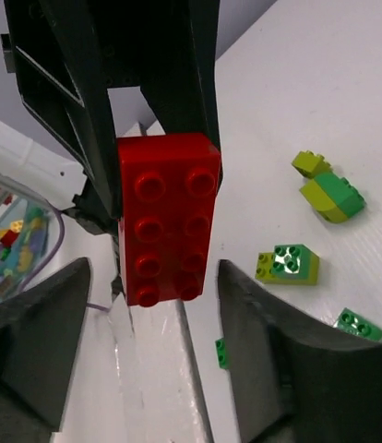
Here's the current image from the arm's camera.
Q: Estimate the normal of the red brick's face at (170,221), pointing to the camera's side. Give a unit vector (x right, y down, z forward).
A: x=0.19, y=0.52, z=-0.83
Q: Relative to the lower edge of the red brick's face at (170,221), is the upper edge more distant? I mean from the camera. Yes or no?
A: no
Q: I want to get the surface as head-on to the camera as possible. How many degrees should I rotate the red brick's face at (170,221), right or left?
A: turn it left by 10 degrees
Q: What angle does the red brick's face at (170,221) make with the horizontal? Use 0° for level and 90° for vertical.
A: 79 degrees
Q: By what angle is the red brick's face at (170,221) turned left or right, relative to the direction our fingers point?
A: right by 9 degrees
